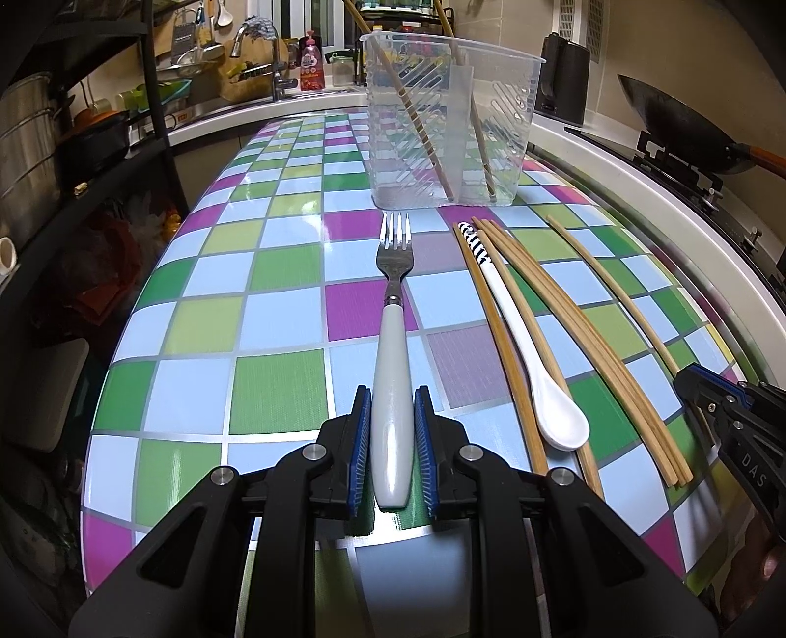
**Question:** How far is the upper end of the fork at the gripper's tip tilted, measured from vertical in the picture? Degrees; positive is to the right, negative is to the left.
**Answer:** 1

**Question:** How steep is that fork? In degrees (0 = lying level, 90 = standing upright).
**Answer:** 5 degrees.

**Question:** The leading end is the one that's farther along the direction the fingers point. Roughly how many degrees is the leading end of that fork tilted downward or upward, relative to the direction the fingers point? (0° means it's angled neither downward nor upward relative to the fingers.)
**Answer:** 28 degrees upward.

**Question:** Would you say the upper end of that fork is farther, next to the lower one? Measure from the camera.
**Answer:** Yes.

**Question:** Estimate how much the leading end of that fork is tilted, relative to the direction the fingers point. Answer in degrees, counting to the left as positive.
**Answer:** -1

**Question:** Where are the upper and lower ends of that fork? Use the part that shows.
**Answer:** x=396, y=212 and x=389, y=511

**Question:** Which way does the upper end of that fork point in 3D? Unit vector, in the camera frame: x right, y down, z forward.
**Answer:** x=0.02, y=-0.68, z=0.73

